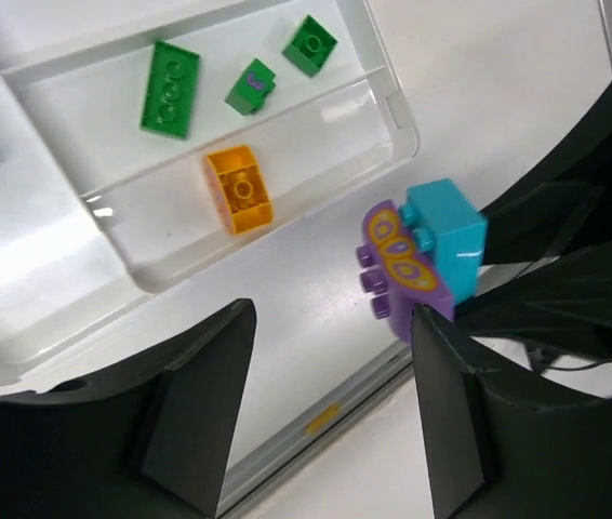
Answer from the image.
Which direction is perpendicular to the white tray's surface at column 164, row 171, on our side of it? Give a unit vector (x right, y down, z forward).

(0.38, 0.08, -0.92)

